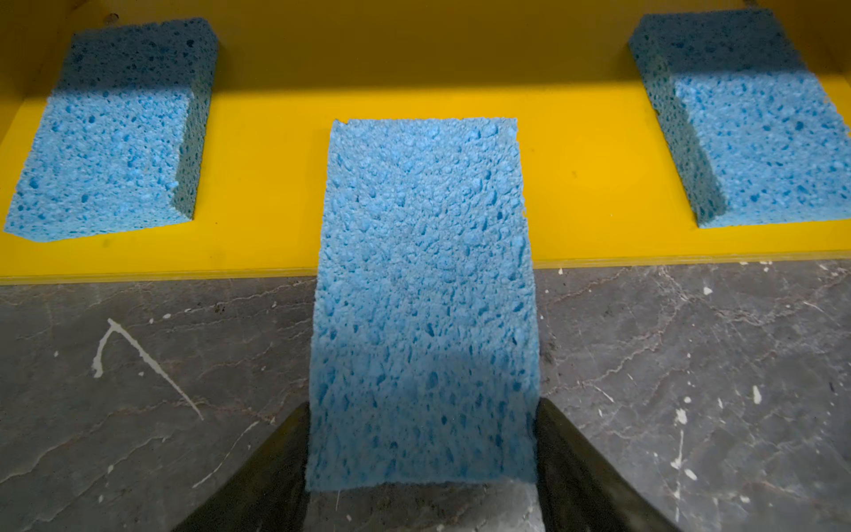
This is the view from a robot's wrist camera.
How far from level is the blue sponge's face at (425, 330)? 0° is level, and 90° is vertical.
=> 2°
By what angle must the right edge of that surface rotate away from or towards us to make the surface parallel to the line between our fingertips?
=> 0°
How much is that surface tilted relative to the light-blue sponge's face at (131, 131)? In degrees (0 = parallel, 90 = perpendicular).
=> 1°
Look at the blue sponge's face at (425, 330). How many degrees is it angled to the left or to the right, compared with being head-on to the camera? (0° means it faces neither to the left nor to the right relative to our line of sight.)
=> 0°
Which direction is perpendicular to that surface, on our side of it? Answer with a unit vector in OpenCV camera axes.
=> x=0.01, y=-0.28, z=-0.96
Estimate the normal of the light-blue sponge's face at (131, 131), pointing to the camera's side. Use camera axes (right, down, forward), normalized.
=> x=-0.01, y=-0.29, z=-0.96
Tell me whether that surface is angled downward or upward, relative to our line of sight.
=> upward
